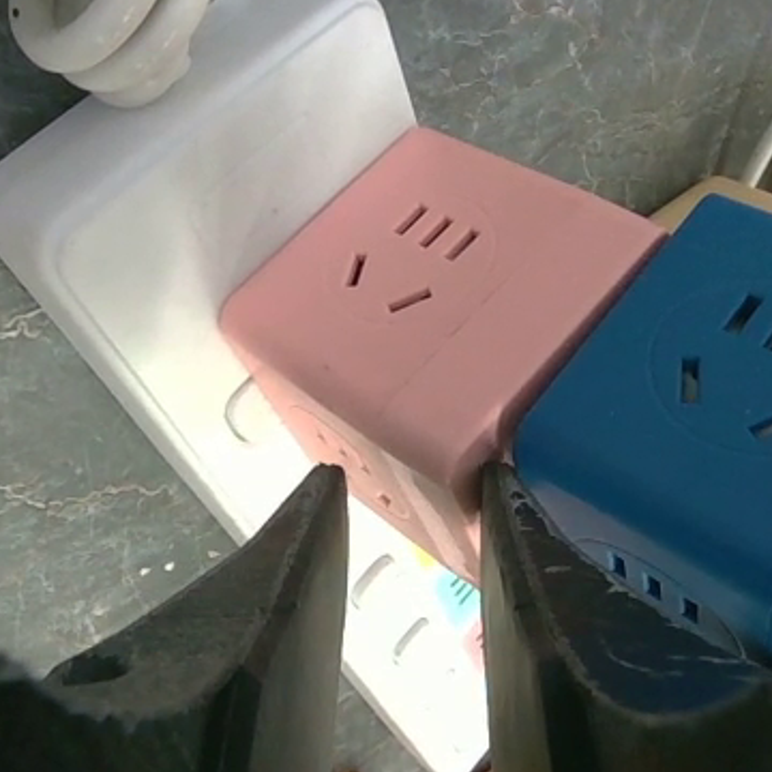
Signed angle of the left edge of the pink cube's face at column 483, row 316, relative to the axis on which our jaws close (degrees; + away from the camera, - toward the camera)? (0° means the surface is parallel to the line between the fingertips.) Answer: 13
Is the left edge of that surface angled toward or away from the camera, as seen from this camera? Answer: away
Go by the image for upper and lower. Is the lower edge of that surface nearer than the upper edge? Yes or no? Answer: yes
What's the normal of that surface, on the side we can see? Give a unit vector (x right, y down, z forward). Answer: (-0.26, -0.53, -0.81)
